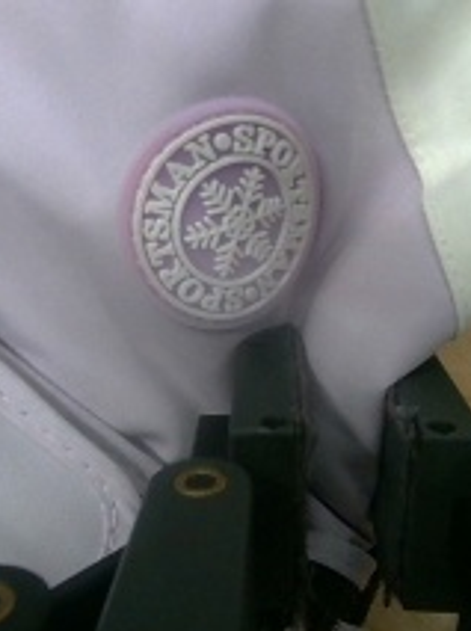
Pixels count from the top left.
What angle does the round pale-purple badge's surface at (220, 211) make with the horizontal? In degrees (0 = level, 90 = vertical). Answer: 40 degrees.
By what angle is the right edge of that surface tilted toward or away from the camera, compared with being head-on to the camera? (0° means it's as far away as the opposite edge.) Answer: Away from the camera by 5 degrees.
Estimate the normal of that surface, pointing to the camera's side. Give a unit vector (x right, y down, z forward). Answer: [0.11, 0.22, -0.97]
